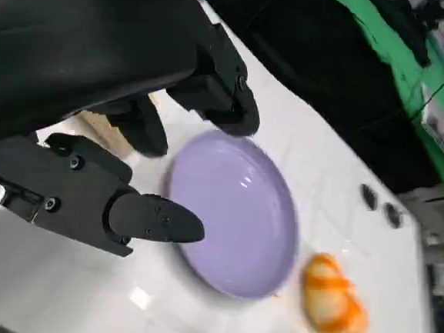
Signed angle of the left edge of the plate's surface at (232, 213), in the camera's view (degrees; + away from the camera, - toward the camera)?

-42

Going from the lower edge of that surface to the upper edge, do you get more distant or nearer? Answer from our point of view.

more distant

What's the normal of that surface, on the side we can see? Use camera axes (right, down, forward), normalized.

[0.63, -0.35, -0.69]

